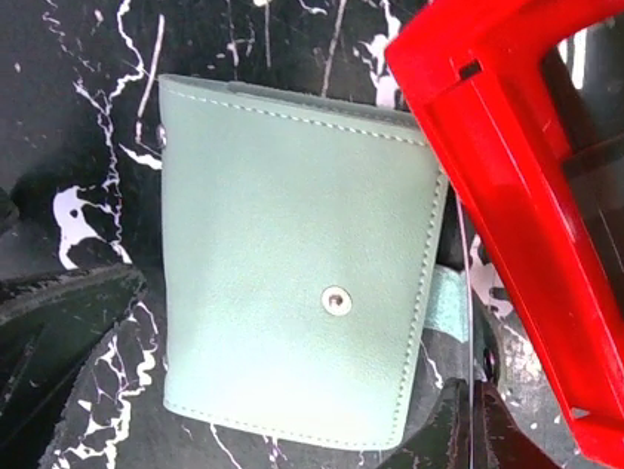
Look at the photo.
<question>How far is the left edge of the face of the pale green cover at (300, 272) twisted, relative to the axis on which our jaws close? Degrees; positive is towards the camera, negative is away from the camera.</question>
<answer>-2</answer>
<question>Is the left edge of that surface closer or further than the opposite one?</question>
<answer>Further</answer>
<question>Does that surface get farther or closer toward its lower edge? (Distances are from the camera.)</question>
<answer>Farther</answer>
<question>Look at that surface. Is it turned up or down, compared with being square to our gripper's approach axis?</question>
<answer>Up</answer>
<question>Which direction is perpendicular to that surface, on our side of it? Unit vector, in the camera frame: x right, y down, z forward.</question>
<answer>(-0.30, 0.23, -0.93)</answer>
